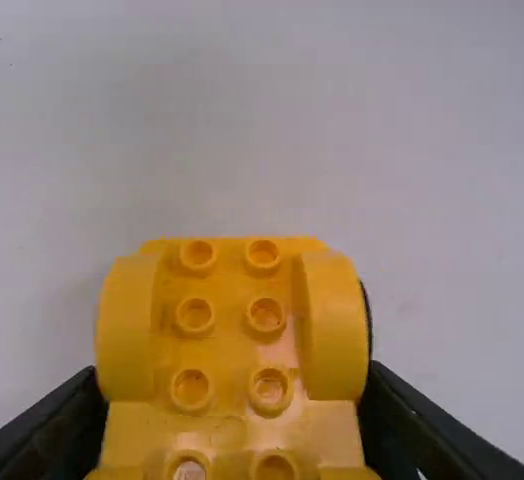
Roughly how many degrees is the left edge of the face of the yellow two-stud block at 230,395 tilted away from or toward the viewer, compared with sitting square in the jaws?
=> toward by 2 degrees
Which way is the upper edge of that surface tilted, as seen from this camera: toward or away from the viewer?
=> away
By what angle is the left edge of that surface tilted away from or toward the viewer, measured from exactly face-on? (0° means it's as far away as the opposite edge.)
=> toward by 2 degrees
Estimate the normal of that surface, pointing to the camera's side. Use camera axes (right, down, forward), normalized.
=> x=0.10, y=-0.50, z=-0.86
